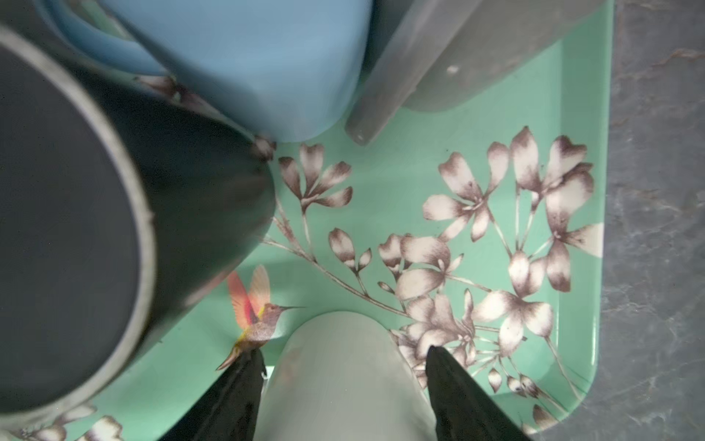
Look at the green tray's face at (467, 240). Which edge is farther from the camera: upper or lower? Lower
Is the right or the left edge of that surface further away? Right
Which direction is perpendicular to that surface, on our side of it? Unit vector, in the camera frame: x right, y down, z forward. (0.07, 0.16, -0.98)
